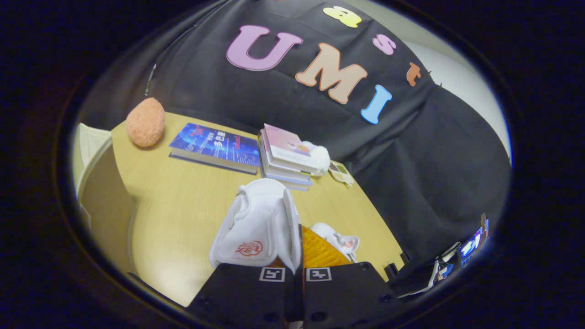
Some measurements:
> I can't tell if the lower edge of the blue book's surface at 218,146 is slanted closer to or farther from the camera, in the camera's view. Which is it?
closer
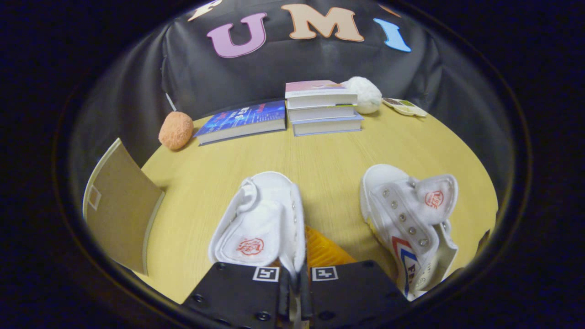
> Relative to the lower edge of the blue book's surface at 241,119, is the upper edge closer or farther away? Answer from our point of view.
farther away
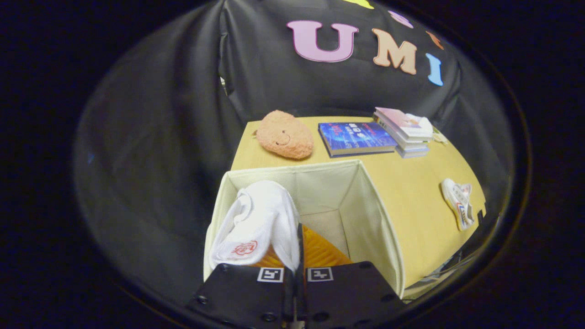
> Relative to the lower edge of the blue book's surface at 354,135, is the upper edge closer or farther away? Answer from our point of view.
farther away
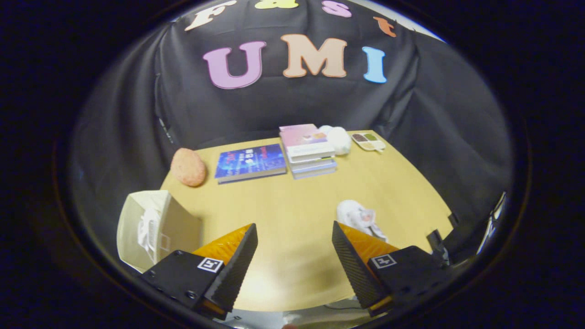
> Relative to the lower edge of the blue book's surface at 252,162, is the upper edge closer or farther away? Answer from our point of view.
farther away
